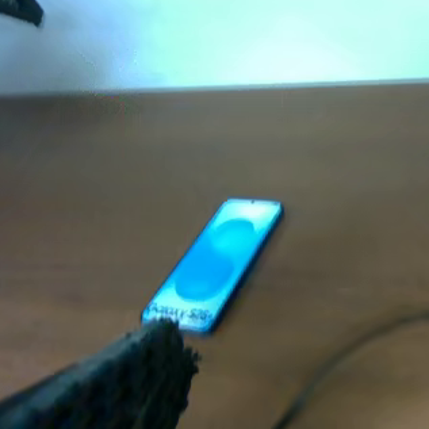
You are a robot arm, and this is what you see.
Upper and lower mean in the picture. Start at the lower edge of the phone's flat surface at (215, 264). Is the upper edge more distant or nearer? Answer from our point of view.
more distant
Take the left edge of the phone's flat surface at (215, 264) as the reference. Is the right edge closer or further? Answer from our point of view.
closer
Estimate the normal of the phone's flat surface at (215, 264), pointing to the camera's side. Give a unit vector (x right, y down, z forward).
[-0.35, -0.72, -0.59]
